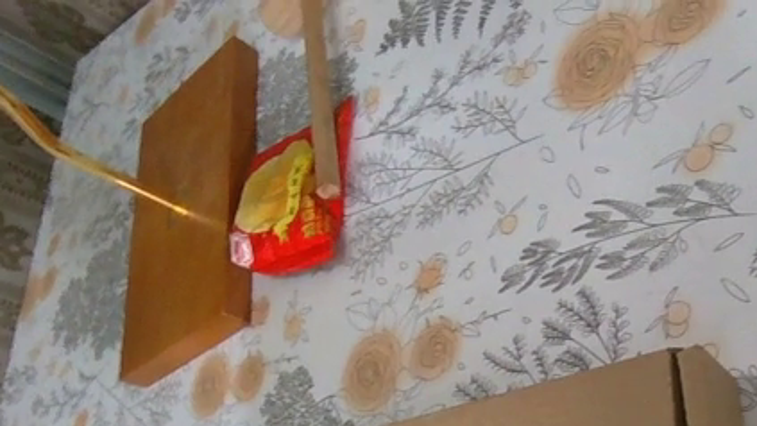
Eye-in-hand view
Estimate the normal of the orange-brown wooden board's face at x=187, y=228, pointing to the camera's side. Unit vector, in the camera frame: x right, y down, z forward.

[-0.73, -0.40, -0.55]

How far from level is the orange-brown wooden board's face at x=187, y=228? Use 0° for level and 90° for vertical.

0°

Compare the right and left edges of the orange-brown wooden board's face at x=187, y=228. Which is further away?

left

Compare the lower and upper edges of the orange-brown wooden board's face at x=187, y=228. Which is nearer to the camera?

lower

